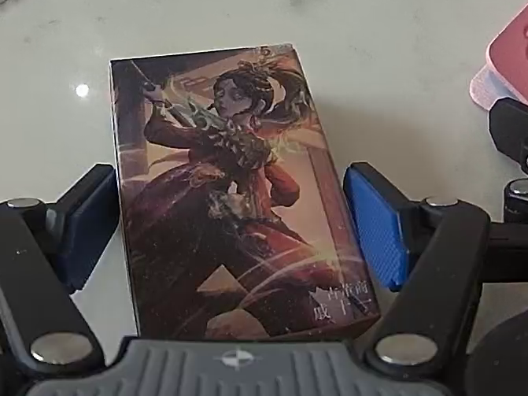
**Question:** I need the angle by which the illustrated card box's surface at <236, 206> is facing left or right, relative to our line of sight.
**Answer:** 3° right

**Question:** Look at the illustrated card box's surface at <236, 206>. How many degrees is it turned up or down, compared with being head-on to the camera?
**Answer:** 28° up

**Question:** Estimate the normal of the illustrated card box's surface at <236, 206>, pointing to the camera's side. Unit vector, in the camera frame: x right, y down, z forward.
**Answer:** (0.09, -0.49, -0.87)

